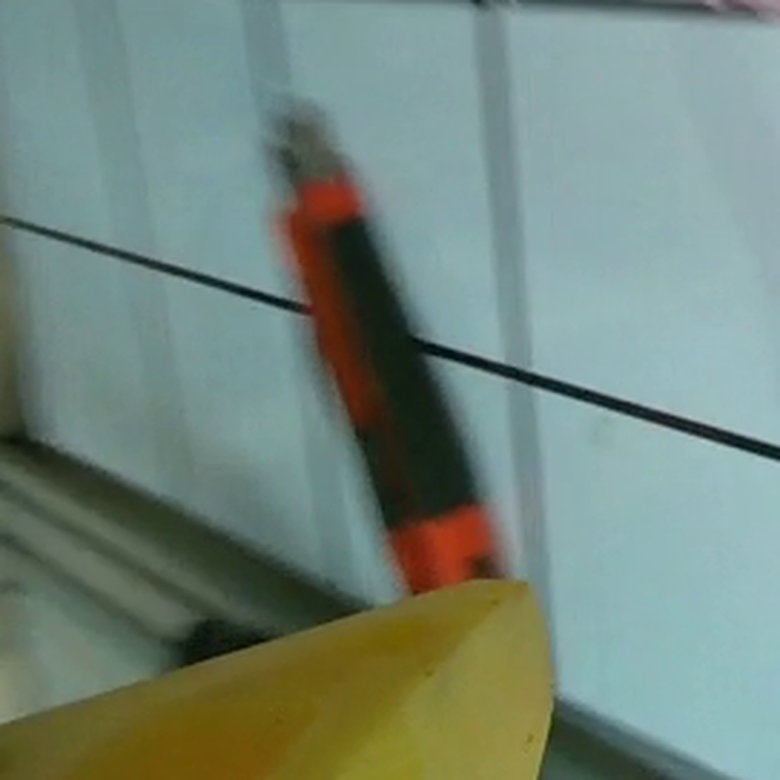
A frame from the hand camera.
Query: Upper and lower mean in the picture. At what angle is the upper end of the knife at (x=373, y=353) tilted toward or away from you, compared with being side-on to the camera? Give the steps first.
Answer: Ends: upper (x=284, y=109); lower (x=463, y=593)
Axis, lower to upper (right, down, forward): [-0.34, -0.93, 0.13]
Result: away from me by 9°
